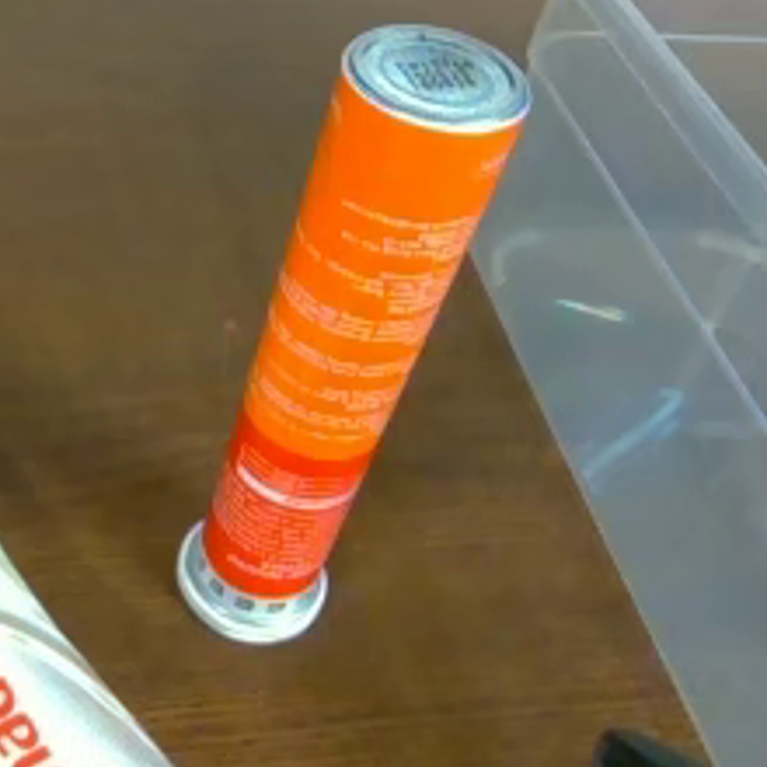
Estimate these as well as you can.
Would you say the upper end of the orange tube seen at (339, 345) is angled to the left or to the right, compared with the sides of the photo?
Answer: to the right
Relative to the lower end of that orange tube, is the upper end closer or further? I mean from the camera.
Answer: closer
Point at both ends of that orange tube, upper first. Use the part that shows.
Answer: (457, 31) and (227, 638)
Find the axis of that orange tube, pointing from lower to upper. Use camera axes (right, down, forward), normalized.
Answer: x=0.28, y=-0.67, z=-0.69
